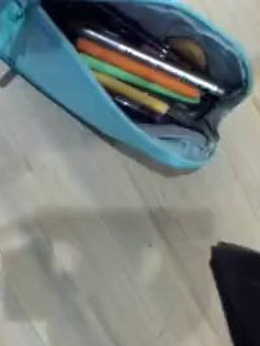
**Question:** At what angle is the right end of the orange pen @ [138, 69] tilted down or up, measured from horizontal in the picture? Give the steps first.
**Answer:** Ends: right [200, 95]; left [75, 42]
Result: 23° down.

